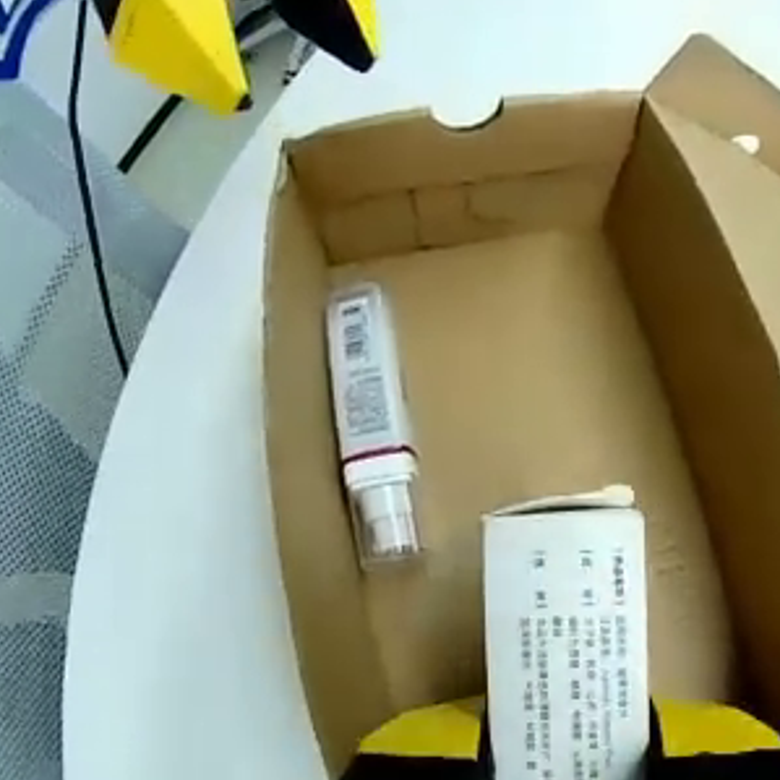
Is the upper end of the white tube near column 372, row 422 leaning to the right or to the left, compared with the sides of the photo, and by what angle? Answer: Left by 8 degrees
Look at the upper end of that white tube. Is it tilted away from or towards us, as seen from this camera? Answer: Away
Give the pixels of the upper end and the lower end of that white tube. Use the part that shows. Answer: column 357, row 284 and column 394, row 559
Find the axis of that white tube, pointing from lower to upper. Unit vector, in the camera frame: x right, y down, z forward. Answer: (-0.13, -0.91, 0.38)
